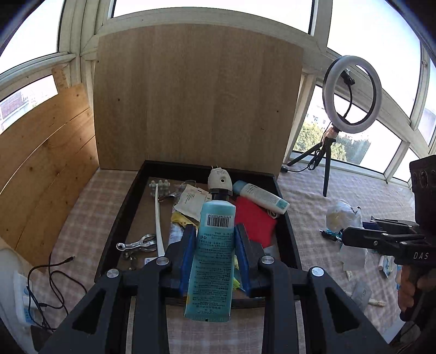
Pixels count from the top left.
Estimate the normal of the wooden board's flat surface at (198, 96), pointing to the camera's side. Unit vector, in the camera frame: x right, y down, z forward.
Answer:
(0.06, 0.47, -0.88)
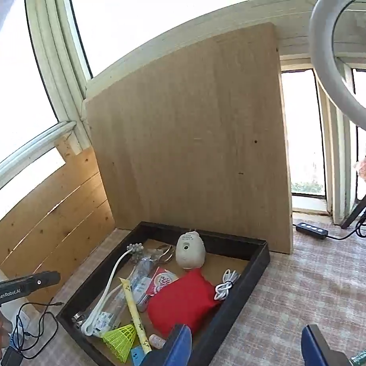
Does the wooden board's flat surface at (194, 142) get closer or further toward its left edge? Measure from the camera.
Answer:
Further
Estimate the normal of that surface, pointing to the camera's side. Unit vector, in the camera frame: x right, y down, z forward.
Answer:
(-0.64, 0.30, -0.71)
